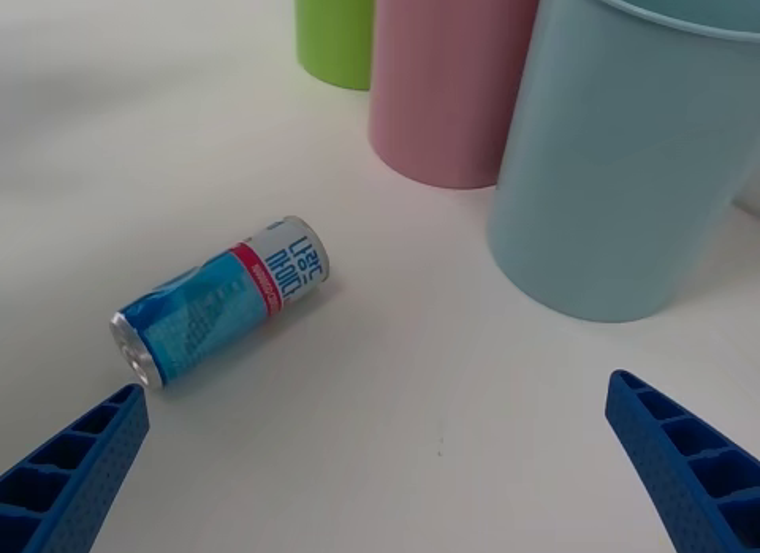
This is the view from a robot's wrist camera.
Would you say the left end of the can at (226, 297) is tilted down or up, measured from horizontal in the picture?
Down
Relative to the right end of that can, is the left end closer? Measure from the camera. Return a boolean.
True
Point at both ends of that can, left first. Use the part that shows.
(125, 359) and (320, 240)
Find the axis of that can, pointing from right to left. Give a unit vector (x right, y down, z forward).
(-0.73, 0.50, -0.47)
